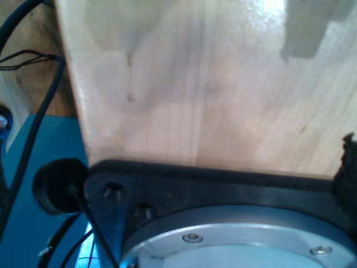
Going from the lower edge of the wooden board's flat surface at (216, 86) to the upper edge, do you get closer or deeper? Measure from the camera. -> Closer
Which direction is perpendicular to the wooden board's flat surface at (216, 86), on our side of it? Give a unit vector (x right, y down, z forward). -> [-0.06, 0.70, -0.72]
